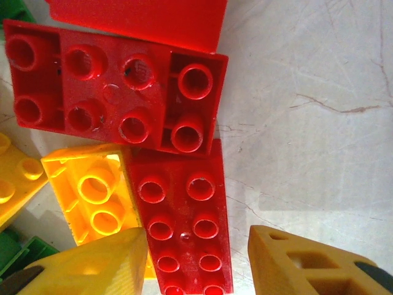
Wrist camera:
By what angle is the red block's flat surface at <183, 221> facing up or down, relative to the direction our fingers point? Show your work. Normal (right, down, forward): x=0.00, y=0.40, z=-0.91
Fingers: x=-0.01, y=-0.44, z=0.90
Result: Up by 2 degrees
